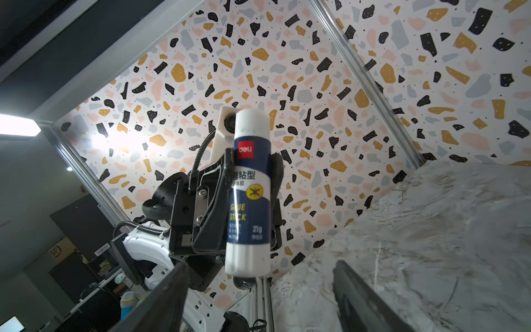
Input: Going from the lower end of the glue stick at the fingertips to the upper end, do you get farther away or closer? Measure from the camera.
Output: Farther away
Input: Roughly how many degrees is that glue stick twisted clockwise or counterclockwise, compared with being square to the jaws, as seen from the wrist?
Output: Clockwise by 4°
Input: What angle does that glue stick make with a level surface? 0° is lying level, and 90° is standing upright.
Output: 47°
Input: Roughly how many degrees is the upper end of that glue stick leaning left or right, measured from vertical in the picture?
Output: Right by 3°
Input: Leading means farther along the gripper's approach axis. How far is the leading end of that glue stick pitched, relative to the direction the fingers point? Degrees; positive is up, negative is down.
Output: 48
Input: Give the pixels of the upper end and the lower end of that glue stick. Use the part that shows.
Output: x=254, y=108 and x=245, y=277
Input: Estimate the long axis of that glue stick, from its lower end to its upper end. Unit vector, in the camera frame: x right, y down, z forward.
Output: x=0.04, y=-0.97, z=0.25
